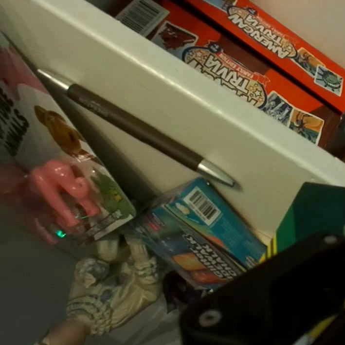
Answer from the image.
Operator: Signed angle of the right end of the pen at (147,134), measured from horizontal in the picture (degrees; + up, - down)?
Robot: -30
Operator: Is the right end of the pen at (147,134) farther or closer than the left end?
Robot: closer
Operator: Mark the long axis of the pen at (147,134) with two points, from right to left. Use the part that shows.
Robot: (235,185) and (37,70)
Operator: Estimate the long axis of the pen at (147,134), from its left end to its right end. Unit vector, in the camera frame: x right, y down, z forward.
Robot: [0.82, 0.51, -0.26]
